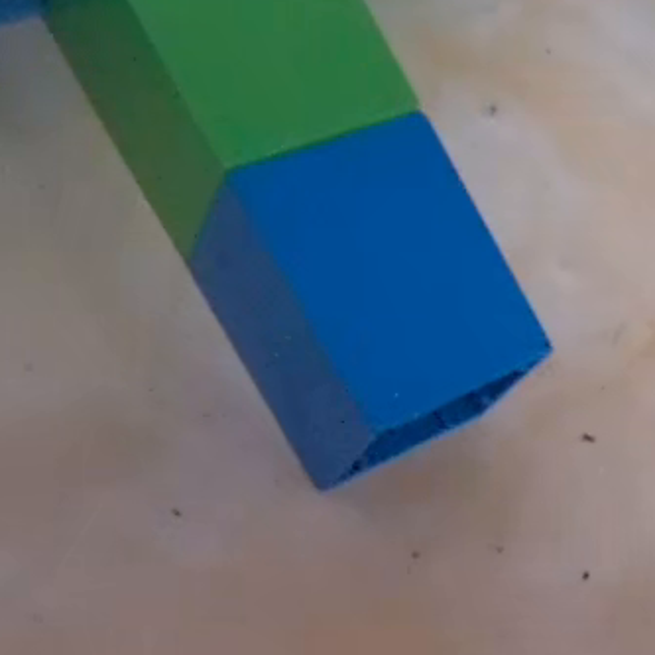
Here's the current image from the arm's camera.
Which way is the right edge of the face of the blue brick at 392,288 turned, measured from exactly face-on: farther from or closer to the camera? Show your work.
Normal (right, down, forward): (0.24, -0.34, -0.91)
Result: farther from the camera
